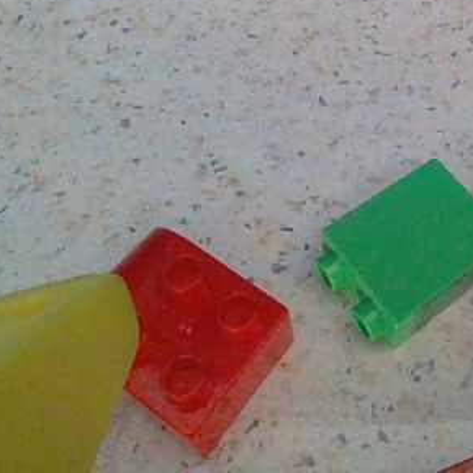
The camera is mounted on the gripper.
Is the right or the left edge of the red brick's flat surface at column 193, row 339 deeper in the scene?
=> left
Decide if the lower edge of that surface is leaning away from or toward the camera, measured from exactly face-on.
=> toward
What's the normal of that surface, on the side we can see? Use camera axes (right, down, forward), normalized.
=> x=-0.13, y=-0.45, z=-0.88
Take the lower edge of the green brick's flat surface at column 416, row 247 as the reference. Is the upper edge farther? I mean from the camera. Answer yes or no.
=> yes
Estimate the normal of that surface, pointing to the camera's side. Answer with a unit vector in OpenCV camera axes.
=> x=-0.15, y=-0.45, z=-0.88
